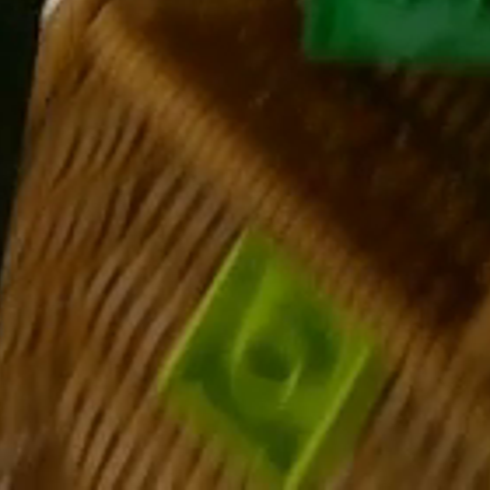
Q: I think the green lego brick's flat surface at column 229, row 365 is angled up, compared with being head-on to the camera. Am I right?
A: Nope
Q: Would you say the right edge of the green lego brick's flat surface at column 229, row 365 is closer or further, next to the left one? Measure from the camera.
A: Closer
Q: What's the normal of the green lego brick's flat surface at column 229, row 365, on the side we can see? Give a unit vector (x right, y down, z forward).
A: [-0.50, 0.13, -0.85]
